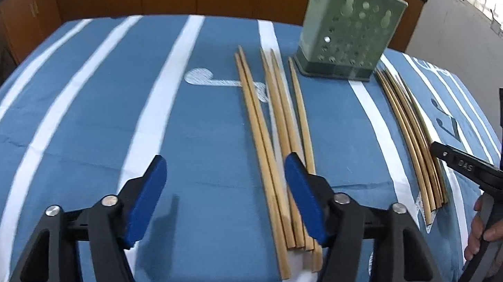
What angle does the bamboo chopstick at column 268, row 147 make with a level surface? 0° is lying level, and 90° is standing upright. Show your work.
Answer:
Ends: lower column 291, row 248; upper column 239, row 46
Axis, upper to lower (right, down, forward): x=0.17, y=0.82, z=-0.55
Up: x=0.16, y=-0.57, z=-0.81
Result: 1 degree
